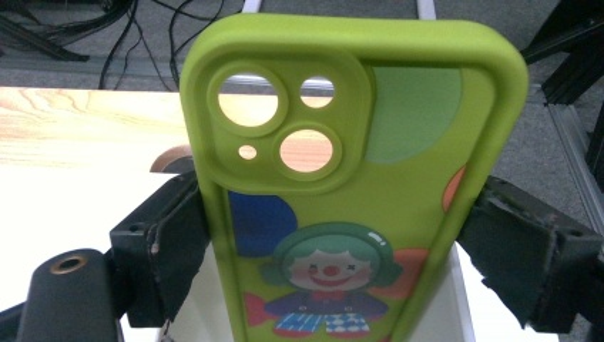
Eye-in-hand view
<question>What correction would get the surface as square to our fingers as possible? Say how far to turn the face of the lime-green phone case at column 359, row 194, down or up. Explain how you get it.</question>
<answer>Normal (right, down, forward): [-0.01, 0.54, -0.84]
Fingers: [-0.01, -0.30, 0.95]
Result: turn it up by 15°</answer>
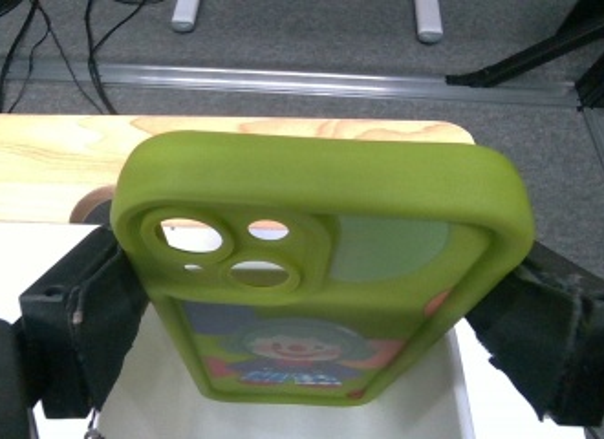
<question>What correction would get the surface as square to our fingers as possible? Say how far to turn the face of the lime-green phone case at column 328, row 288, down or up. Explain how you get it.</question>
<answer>Normal (right, down, forward): [-0.01, 0.79, -0.62]
Fingers: [-0.10, -0.30, 0.95]
Result: turn it up by 35°</answer>
